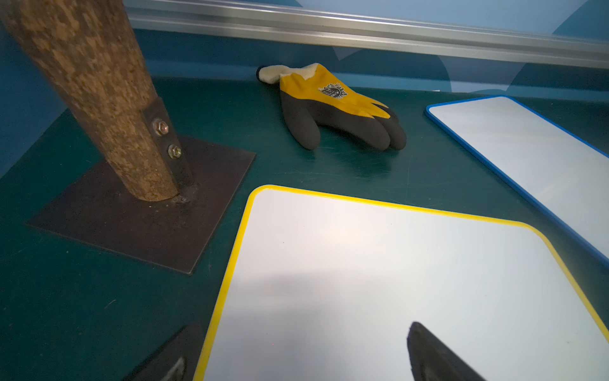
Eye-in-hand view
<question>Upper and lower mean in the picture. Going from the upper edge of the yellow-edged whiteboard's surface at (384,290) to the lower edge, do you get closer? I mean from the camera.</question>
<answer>yes</answer>
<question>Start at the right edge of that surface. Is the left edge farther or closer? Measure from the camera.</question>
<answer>closer</answer>
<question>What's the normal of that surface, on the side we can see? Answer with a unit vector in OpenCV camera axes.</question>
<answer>(0.10, -0.65, -0.76)</answer>
